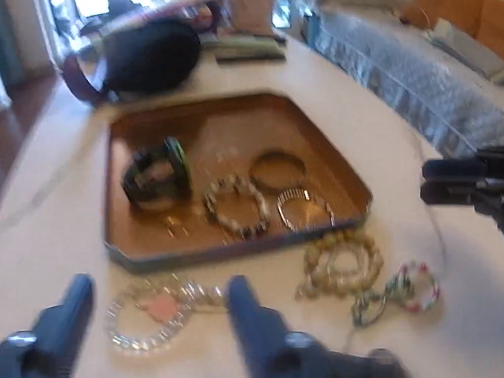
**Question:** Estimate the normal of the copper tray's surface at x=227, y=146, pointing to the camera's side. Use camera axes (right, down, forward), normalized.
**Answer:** (0.08, -0.74, -0.67)

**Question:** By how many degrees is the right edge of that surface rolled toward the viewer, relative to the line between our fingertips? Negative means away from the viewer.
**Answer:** 8

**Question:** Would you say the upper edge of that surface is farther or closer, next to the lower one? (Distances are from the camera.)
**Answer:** Farther.

